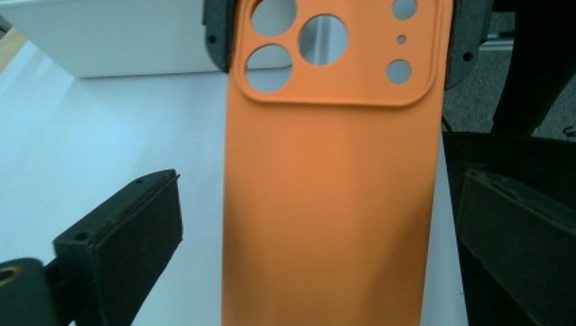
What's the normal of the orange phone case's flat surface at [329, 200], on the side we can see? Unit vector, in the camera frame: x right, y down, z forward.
[-0.18, 0.16, -0.97]
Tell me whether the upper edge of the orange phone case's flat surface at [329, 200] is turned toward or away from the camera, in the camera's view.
toward
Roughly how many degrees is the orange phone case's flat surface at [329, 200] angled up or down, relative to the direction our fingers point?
8 degrees up
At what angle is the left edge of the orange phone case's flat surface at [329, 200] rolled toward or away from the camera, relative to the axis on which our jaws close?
10 degrees away
